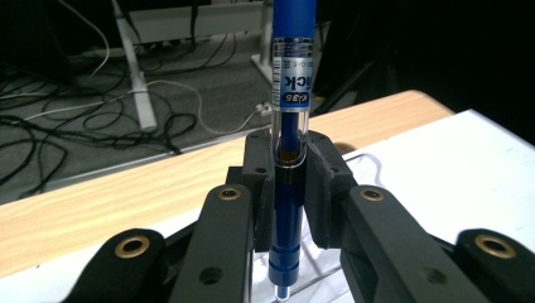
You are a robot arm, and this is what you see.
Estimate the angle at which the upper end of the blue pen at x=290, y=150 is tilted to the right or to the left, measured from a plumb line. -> 11° to the left
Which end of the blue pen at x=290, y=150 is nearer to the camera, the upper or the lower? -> The upper end
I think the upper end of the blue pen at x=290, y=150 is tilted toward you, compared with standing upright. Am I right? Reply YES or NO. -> NO
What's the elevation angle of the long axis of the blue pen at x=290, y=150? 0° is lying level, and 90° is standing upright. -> 60°
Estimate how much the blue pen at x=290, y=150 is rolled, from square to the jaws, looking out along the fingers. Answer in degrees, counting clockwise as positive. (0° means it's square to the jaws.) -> 0
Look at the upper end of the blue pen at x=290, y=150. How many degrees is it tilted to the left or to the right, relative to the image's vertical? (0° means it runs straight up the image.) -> 2° to the right
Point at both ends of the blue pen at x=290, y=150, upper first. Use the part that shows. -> x=294, y=0 and x=285, y=300
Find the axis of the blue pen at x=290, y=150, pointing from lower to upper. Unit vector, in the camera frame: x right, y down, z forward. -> (0.01, -0.96, -0.27)
